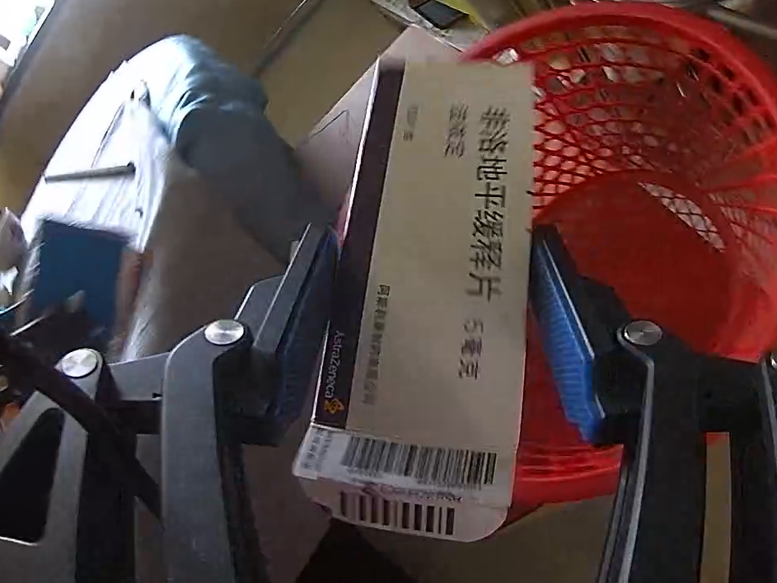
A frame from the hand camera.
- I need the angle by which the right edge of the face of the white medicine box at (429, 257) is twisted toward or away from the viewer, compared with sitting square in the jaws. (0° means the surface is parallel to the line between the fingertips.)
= toward the viewer by 4°
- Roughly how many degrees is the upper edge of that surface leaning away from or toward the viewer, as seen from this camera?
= away from the viewer by 17°
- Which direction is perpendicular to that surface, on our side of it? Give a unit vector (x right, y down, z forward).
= (-0.14, -0.23, -0.96)
